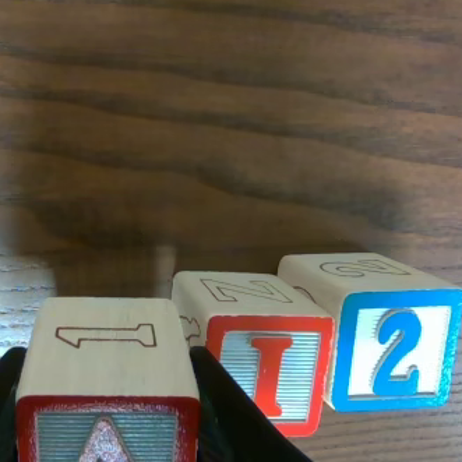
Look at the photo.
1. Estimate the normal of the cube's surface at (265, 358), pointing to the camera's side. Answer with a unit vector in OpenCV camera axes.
x=0.39, y=0.20, z=-0.90
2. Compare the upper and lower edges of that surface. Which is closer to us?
upper
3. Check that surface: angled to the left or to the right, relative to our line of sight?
right
